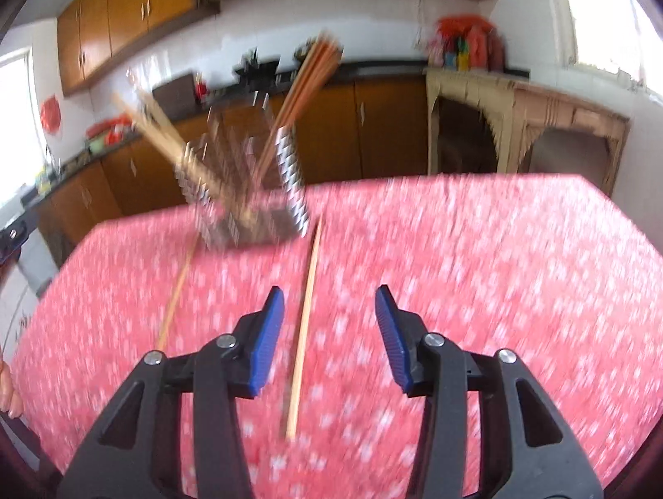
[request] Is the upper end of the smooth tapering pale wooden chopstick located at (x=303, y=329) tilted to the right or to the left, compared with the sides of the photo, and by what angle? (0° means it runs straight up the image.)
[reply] right by 8°
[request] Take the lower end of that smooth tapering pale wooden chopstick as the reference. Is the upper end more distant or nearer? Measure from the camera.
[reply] more distant
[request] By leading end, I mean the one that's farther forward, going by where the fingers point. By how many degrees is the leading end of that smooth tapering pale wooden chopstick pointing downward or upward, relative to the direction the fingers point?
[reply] up by 21°
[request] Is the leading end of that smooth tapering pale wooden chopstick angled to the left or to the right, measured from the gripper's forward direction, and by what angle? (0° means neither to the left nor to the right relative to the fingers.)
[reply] right by 3°
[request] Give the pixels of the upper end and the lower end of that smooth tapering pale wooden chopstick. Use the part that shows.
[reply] (x=320, y=216) and (x=289, y=440)
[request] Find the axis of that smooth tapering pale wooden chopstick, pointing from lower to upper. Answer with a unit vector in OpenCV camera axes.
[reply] [0.05, -0.64, 0.77]
